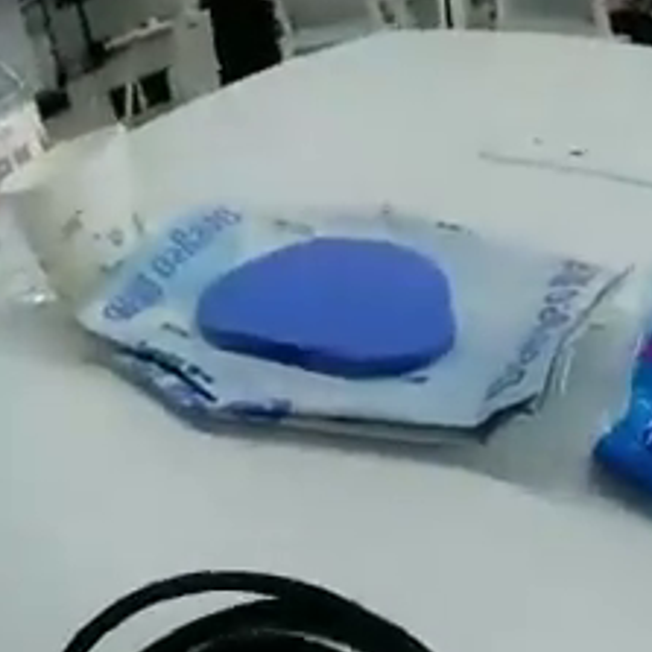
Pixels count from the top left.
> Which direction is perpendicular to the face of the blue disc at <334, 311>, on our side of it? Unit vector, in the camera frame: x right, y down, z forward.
(-0.22, -0.78, -0.59)
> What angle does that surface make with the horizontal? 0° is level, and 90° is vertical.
4°
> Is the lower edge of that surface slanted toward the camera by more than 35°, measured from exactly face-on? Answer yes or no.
Yes
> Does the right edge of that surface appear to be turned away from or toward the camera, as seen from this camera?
Toward
